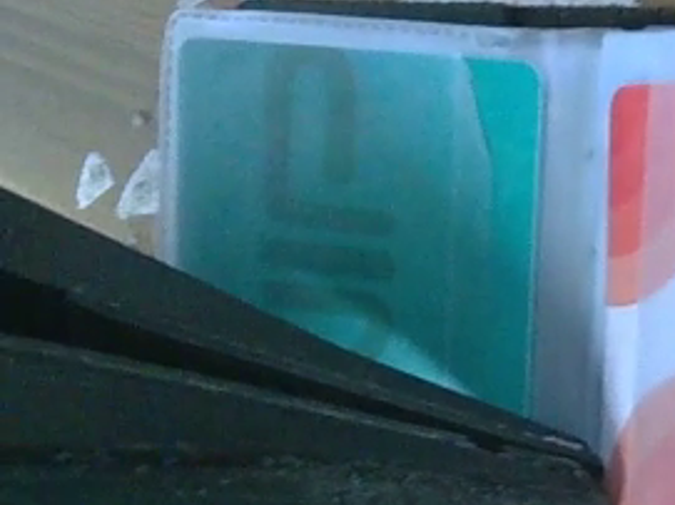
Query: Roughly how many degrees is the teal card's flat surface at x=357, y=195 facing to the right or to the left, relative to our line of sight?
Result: 38° left
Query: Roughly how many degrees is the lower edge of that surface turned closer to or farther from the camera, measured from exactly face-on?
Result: 1° farther
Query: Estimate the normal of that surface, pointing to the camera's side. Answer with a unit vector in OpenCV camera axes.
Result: (-0.63, 0.06, -0.77)
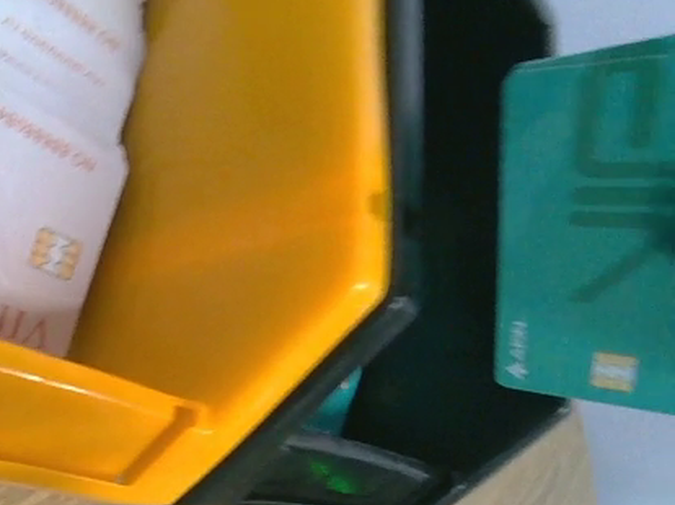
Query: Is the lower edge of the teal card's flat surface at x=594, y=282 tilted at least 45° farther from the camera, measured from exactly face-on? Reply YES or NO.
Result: NO
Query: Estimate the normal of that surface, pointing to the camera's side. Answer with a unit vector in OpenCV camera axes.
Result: (-0.47, 0.35, -0.81)
